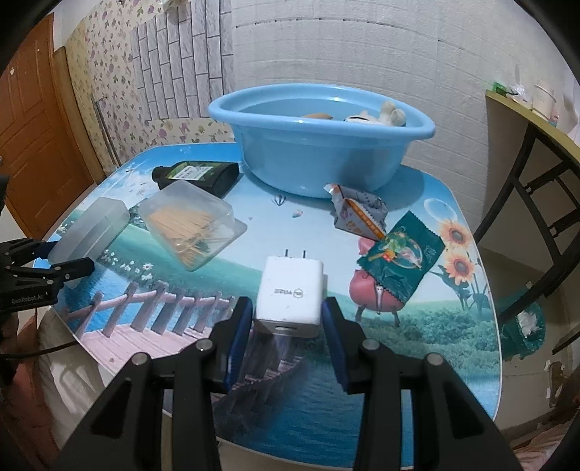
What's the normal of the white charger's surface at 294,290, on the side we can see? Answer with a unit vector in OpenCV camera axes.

(-0.06, -0.66, -0.75)

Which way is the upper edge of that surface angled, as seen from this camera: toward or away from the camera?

Away from the camera.

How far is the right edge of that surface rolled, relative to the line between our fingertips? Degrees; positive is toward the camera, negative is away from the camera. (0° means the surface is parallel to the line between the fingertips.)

4

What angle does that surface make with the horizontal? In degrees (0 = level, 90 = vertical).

5 degrees.

